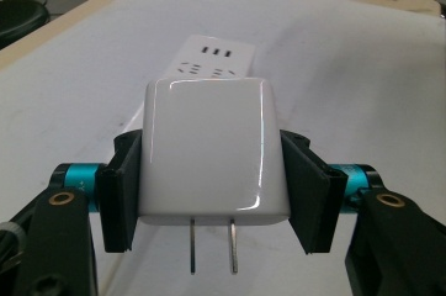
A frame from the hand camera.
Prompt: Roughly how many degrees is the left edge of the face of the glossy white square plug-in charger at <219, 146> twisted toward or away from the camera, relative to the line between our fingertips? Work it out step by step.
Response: Normal (right, down, forward): x=0.14, y=-0.43, z=-0.89
Line between the fingertips: x=0.99, y=0.00, z=0.14
Result: toward the camera by 1°

